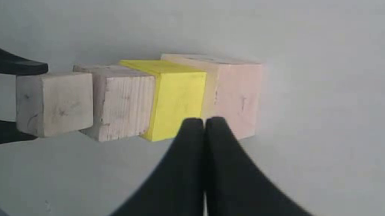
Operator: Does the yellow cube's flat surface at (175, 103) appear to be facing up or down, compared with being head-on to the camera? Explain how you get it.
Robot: Normal (right, down, forward): (0.74, 0.15, -0.66)
Result: down
